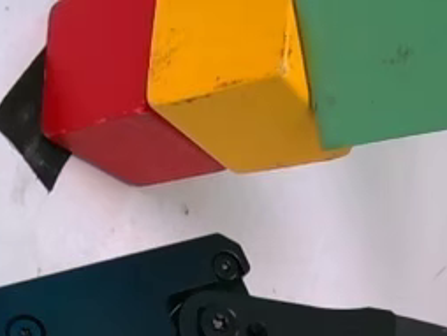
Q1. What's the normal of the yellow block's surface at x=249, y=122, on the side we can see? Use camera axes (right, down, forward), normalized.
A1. (-0.12, 0.90, -0.42)

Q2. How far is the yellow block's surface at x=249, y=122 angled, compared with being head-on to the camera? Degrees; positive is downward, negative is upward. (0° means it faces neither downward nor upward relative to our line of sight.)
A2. 62

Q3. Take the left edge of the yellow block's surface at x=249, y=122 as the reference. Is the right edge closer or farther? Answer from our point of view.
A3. closer

